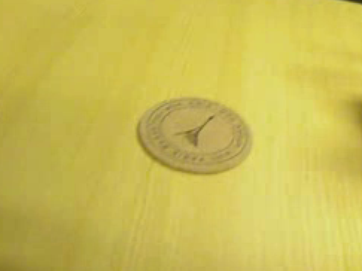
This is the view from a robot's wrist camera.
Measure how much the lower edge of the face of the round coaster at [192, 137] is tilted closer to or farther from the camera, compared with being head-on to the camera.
closer to the camera by 46°
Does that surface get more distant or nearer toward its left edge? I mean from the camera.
nearer
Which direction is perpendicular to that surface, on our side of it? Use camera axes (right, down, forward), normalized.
(0.10, -0.71, -0.69)
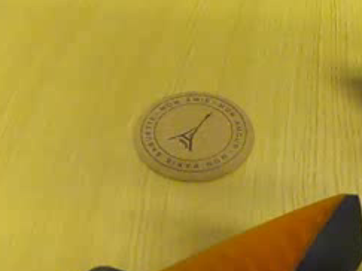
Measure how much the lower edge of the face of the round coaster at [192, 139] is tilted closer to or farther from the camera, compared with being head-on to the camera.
closer to the camera by 36°
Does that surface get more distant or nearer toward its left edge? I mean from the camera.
more distant
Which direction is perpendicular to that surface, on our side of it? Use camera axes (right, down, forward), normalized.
(-0.15, -0.59, -0.79)
